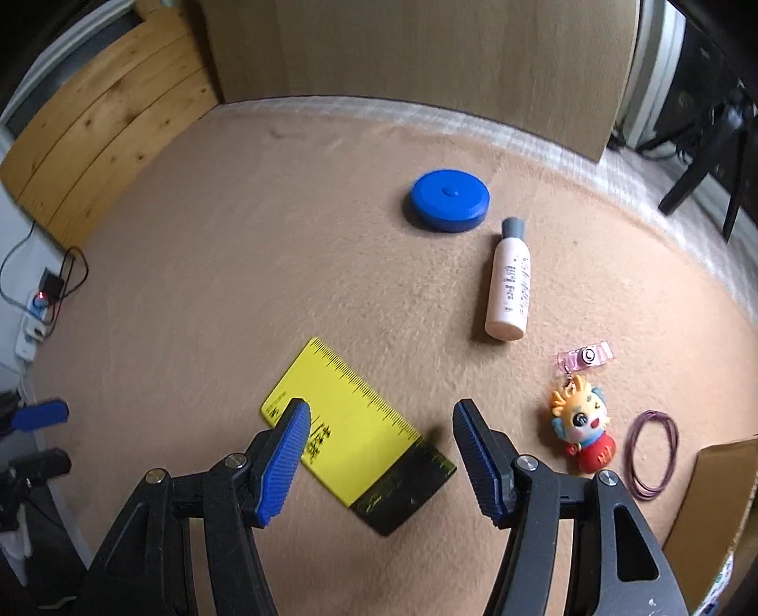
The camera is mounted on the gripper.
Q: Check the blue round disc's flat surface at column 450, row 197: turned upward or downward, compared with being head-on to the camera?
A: up
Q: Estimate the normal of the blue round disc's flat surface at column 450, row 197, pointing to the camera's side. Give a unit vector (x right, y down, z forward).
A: x=-0.13, y=-0.40, z=-0.91
